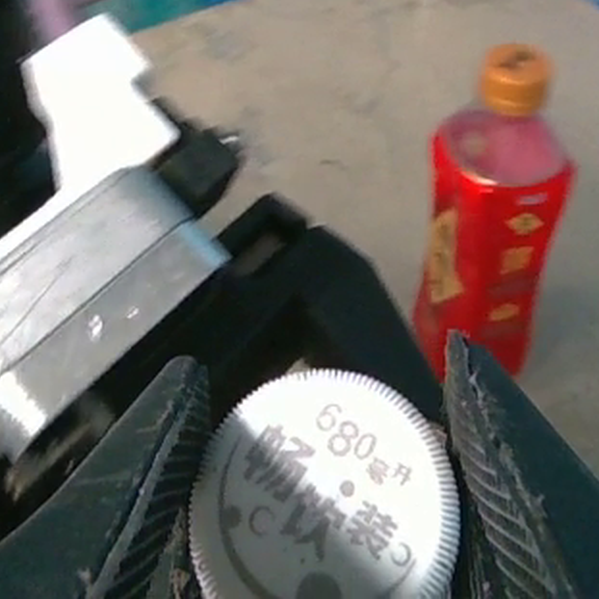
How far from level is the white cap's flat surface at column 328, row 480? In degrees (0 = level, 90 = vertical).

18 deg.

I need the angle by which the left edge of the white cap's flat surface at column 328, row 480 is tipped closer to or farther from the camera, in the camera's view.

Farther from the camera by 4 deg.

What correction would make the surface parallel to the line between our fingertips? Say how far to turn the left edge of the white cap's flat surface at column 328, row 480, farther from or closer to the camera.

Turn it closer to the camera by 4 deg.

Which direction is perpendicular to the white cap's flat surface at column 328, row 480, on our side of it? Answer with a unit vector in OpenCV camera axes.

(-0.11, -0.31, -0.95)

